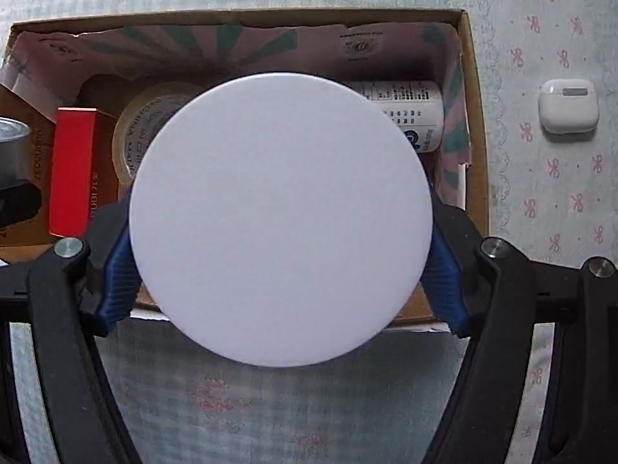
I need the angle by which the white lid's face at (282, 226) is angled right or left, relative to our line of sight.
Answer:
right by 1 degree
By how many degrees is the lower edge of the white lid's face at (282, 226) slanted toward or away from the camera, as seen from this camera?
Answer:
away from the camera by 1 degree
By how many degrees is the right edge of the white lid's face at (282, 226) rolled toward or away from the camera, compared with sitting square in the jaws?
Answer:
0 degrees
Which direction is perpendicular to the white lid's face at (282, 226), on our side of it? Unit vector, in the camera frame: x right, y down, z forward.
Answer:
(0.08, 0.03, -1.00)
